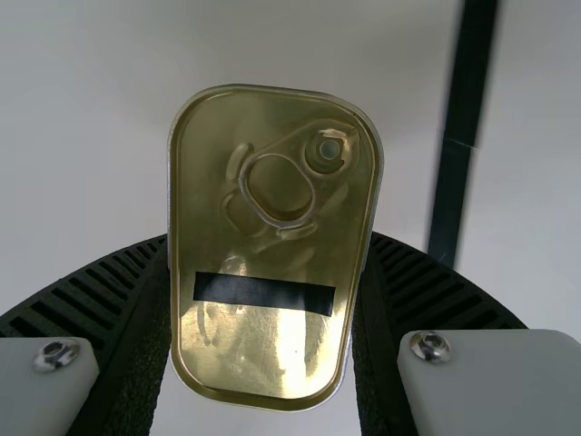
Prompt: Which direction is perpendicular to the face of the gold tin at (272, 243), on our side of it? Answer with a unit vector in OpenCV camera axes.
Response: [-0.04, 0.18, -0.98]

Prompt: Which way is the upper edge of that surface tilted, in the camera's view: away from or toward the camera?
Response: toward the camera

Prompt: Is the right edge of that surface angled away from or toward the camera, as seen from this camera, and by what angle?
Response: toward the camera by 5 degrees

